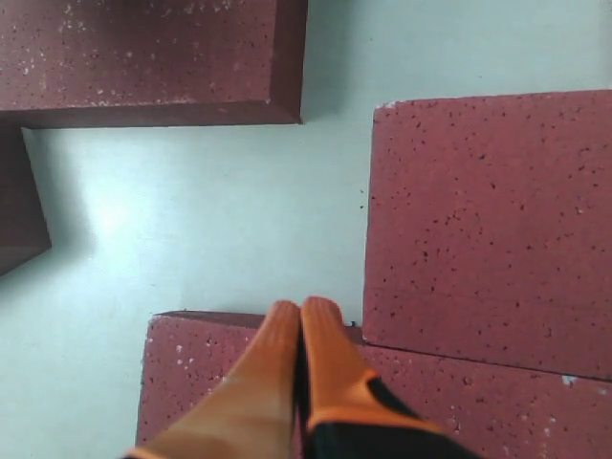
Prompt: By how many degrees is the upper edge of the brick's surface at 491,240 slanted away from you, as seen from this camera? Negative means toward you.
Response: 4

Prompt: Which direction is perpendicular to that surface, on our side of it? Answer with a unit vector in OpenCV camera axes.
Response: x=-0.34, y=-0.08, z=-0.93

